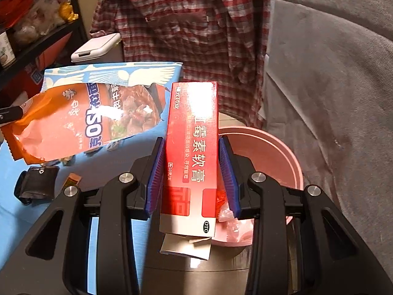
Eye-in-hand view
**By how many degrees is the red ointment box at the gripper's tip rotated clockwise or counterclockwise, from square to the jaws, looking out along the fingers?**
3 degrees clockwise.

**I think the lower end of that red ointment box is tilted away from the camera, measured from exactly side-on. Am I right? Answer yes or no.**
No.

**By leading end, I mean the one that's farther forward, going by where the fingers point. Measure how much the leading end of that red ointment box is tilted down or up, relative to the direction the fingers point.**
46 degrees up.

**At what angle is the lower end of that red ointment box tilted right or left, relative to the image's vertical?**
3 degrees left.

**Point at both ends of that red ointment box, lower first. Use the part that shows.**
(187, 238) and (194, 80)

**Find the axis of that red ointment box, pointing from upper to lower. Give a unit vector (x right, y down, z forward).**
(-0.03, 0.97, -0.24)

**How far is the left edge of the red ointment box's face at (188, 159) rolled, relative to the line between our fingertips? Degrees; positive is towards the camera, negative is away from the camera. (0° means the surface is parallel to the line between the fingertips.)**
-8

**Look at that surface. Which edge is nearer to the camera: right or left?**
The right edge.

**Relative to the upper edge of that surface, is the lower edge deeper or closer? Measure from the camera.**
Closer.

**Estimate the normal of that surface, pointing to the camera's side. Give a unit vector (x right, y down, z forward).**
(-0.11, -0.24, -0.96)

